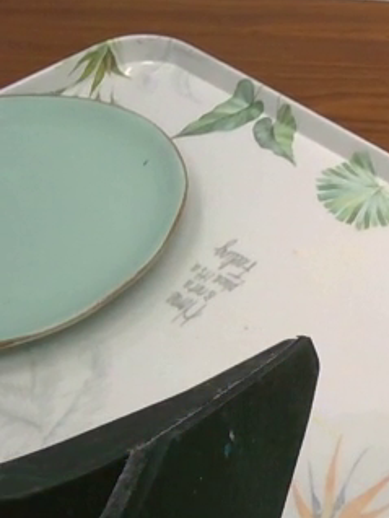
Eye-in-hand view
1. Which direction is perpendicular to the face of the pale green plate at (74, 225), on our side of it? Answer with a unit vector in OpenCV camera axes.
x=-0.26, y=-0.57, z=-0.78
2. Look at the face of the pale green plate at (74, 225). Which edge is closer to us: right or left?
Right.
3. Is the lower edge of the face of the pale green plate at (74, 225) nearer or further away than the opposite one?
Nearer.
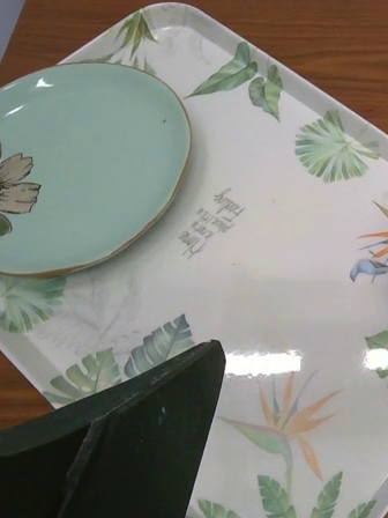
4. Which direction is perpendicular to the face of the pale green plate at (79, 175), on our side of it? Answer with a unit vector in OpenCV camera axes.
x=-0.35, y=-0.38, z=-0.86
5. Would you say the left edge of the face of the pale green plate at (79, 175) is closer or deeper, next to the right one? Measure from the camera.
Deeper.
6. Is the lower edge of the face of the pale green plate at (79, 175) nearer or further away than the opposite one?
Nearer.
